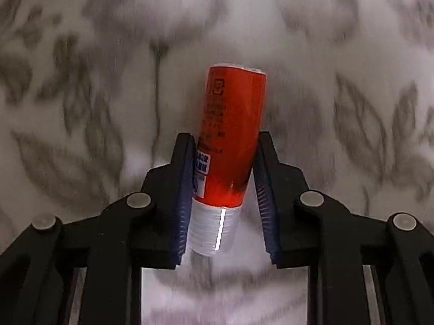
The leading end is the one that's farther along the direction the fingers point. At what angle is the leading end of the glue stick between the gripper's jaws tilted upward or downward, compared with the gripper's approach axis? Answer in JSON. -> {"direction": "up", "degrees": 72}
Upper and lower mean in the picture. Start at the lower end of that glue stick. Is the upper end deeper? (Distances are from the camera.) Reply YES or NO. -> NO
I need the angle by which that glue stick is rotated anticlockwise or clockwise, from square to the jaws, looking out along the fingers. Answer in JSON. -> {"direction": "clockwise", "degrees": 9}
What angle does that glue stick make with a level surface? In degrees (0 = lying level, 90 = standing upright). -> 7 degrees
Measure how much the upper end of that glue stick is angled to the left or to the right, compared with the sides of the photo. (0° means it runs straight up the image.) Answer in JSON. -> {"direction": "right", "degrees": 10}
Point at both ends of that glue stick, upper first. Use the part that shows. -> (240, 66) and (207, 255)
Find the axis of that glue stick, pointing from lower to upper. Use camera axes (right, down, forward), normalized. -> [0.16, -0.95, -0.26]
